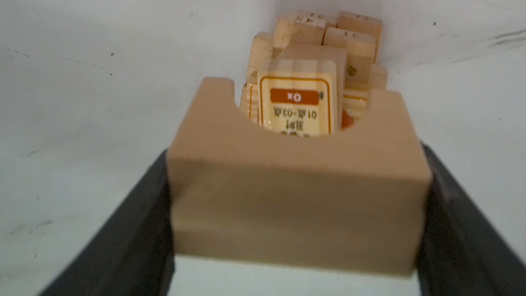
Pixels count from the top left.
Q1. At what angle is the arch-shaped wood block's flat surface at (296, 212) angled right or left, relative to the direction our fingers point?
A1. 3° left.

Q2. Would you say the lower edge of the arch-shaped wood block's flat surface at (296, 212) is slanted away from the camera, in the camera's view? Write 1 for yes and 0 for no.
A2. 1

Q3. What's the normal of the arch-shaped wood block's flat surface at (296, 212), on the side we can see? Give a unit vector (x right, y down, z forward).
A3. [-0.10, 0.66, -0.74]

